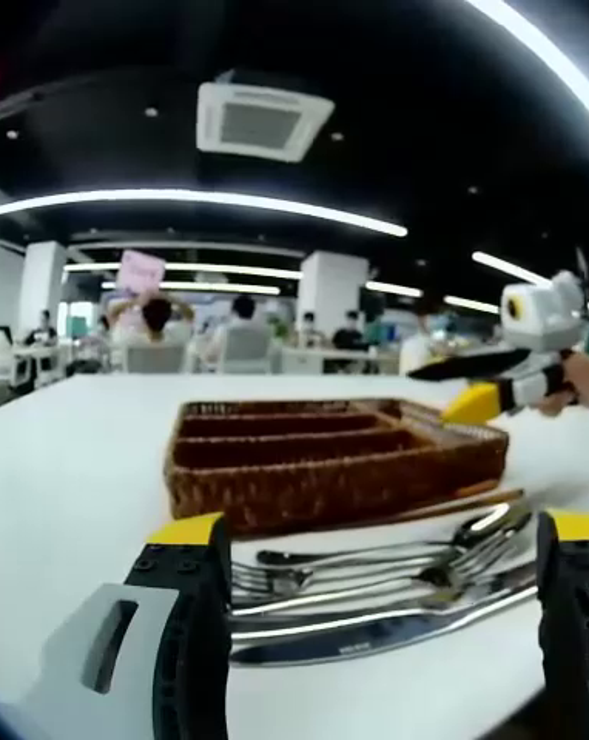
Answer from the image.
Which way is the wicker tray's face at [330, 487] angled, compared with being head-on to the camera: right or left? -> right
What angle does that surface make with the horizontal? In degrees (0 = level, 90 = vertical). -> 85°
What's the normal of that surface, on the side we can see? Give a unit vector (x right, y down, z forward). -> [0.26, 0.01, -0.97]
